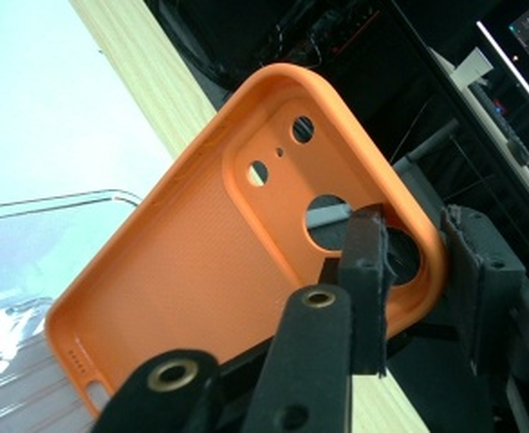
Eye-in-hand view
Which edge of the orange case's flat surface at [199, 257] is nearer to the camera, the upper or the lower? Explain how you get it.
Normal (right, down, forward): [-0.56, 0.18, -0.81]
Result: Upper.
